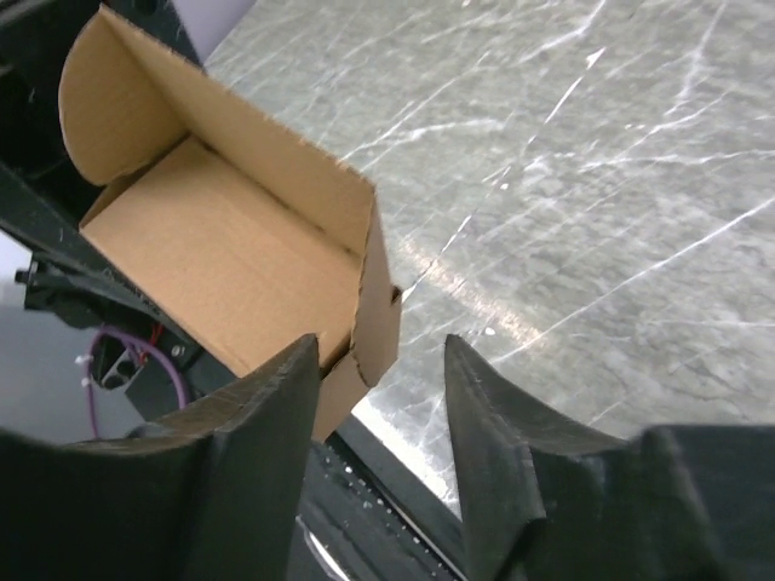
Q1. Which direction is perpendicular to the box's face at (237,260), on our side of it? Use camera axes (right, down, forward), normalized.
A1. [-0.04, -0.35, -0.93]

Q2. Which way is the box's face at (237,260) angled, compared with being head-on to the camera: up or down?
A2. Up.

